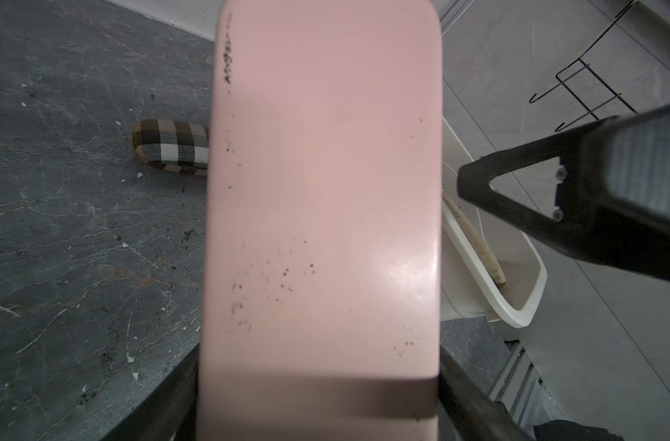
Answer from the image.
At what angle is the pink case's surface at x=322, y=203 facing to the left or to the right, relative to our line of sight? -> right by 4 degrees
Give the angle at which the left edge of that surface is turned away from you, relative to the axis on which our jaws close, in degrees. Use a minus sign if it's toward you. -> -3
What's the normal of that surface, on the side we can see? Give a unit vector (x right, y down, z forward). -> x=0.12, y=0.03, z=-0.99
